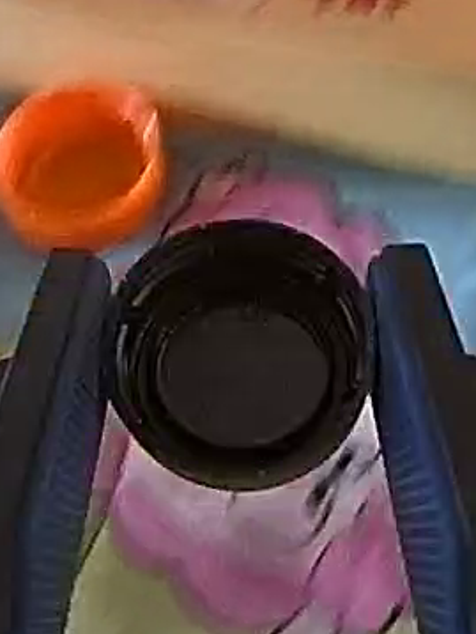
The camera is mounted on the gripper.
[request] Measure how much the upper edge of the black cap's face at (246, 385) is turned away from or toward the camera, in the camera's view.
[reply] 1 degree away
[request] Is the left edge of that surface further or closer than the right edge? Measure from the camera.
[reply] further
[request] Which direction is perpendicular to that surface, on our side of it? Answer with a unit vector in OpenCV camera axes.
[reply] [-0.18, -0.07, -0.98]
